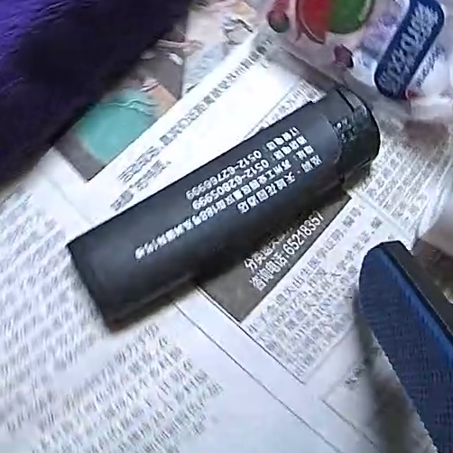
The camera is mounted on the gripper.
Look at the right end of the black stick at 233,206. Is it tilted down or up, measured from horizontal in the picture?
up
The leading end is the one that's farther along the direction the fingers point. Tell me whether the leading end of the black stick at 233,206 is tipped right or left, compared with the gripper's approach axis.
right
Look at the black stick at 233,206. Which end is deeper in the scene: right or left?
the right end
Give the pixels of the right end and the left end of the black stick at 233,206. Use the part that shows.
374,108 and 86,296
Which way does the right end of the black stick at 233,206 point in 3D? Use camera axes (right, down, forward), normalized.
x=0.82, y=-0.53, z=0.19
